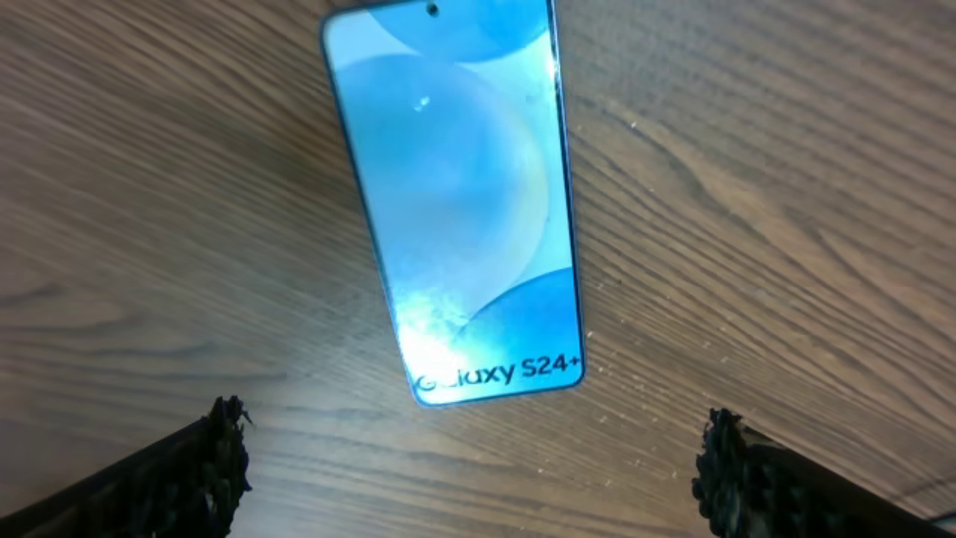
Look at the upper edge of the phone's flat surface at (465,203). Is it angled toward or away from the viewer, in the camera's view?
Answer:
toward
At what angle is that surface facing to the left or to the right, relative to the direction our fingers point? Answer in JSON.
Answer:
{"direction": "right", "degrees": 1}
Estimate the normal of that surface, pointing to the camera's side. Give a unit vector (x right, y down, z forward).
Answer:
[0.01, 0.39, -0.92]
